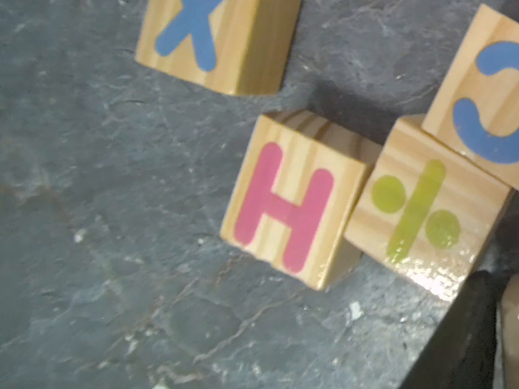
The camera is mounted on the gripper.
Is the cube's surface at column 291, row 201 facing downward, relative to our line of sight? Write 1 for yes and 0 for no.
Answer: 1
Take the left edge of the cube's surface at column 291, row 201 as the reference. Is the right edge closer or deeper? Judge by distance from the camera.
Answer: closer
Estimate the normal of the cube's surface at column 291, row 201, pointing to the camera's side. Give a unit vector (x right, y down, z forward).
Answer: x=-0.67, y=0.22, z=-0.71
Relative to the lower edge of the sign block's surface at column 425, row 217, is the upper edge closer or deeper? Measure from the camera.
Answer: closer
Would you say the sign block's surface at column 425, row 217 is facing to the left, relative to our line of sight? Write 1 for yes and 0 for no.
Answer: 1
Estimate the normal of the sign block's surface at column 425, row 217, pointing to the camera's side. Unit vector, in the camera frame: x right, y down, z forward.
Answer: x=-0.68, y=0.21, z=-0.70
